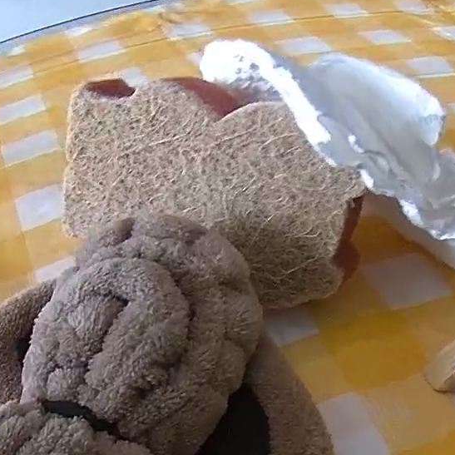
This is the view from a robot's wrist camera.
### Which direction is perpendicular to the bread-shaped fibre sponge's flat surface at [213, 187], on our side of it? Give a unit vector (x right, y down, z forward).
[-0.41, 0.25, -0.88]

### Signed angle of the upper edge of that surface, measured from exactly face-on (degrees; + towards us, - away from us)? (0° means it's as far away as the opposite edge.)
12

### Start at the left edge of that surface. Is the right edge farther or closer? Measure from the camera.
Closer

